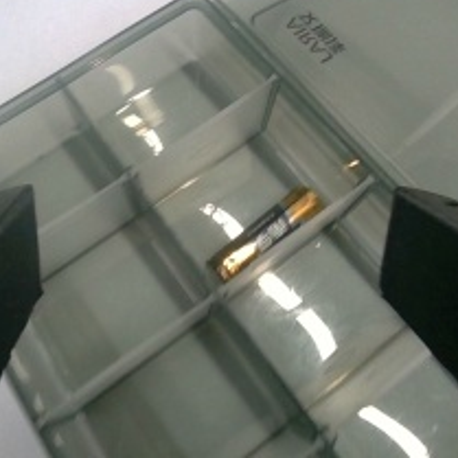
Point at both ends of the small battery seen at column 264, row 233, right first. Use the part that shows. column 314, row 193 and column 215, row 273
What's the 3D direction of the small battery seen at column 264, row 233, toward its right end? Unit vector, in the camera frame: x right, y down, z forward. x=0.74, y=-0.59, z=0.32
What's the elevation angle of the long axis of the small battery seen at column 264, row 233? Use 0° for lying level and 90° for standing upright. 6°
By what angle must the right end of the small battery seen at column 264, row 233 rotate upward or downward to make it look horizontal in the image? turn it down by 39°
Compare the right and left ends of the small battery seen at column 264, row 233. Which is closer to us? left
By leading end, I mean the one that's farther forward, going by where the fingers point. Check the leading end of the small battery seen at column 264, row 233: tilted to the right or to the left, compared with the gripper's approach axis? right
